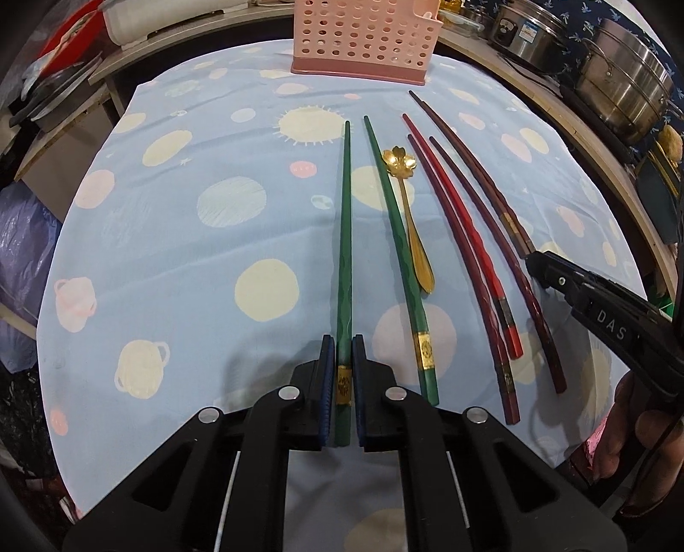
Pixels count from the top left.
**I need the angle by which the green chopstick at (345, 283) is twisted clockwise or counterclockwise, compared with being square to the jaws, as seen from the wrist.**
2 degrees CW.

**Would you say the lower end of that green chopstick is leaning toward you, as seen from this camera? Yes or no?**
Yes.

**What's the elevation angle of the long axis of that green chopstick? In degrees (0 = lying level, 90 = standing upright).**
2 degrees.

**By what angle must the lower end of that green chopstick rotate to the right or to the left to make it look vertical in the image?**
Turn it 1 degree right.

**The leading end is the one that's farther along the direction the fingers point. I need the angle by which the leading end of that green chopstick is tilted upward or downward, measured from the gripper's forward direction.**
47 degrees up.

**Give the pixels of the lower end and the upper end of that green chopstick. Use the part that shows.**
(341, 445) and (347, 121)

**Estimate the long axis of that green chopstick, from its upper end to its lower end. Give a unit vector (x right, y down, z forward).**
x=-0.02, y=0.89, z=-0.45

